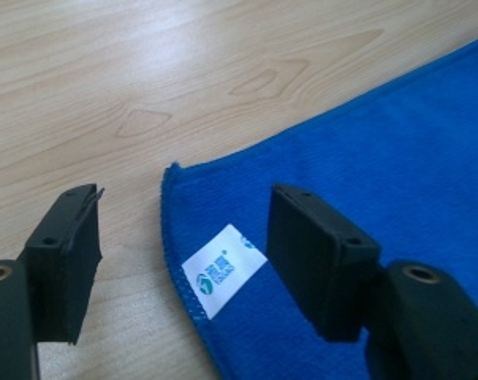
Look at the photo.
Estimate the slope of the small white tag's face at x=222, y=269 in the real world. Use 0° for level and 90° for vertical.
1 degree

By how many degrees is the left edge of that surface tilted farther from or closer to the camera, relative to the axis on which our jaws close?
3 degrees closer

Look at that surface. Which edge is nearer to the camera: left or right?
left

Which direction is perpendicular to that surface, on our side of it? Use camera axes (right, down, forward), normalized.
[0.27, -0.51, -0.82]

